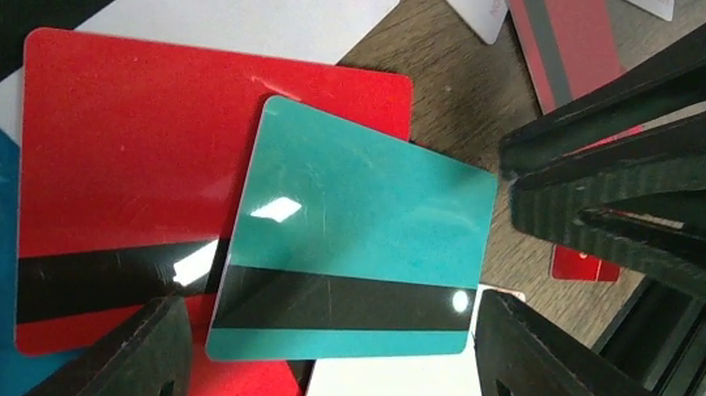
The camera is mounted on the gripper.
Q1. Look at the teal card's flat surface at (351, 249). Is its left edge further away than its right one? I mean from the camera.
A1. nope

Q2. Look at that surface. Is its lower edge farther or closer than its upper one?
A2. farther

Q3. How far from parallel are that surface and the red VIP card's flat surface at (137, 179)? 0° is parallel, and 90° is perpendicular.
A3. 1 degree

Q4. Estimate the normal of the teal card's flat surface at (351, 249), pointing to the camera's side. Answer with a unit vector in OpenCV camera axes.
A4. [0.63, 0.15, -0.76]

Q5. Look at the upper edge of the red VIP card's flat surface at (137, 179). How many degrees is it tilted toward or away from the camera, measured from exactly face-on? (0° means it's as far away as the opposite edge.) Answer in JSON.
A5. {"direction": "toward", "degrees": 8}

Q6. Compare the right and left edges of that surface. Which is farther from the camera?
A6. right

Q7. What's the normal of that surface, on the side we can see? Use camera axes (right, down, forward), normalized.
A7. [0.62, 0.16, -0.77]

